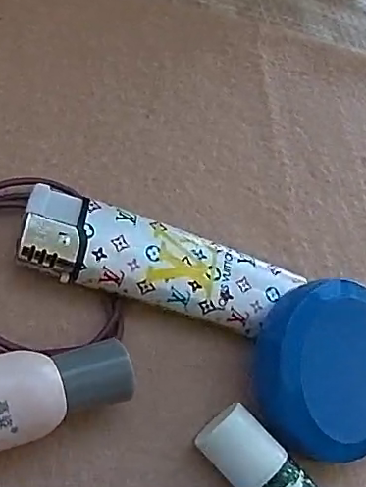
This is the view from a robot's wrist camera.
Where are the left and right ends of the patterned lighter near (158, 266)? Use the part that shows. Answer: (22, 222) and (293, 313)
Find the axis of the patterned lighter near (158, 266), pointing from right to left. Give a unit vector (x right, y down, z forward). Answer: x=-0.91, y=-0.32, z=-0.27
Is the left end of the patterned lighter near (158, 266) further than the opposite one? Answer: no
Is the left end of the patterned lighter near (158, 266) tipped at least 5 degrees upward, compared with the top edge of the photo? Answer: yes
